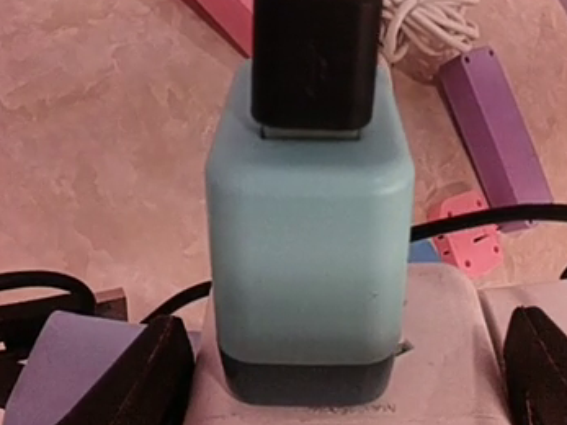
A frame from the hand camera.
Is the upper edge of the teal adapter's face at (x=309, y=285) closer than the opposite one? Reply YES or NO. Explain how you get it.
Normal (right, down, forward): x=-0.05, y=0.54, z=-0.84
Result: YES
